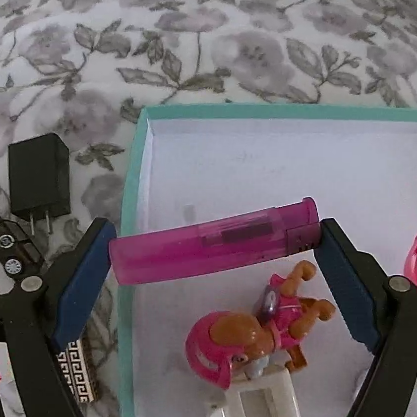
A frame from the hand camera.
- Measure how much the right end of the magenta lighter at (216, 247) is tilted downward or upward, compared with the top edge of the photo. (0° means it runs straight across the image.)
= Up by 13 deg
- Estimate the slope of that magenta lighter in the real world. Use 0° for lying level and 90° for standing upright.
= 7 deg
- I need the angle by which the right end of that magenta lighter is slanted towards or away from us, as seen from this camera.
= Towards by 3 deg
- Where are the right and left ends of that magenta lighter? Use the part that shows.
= (320, 219) and (111, 267)
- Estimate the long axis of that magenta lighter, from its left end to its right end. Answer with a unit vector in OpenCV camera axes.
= x=0.97, y=-0.23, z=-0.04
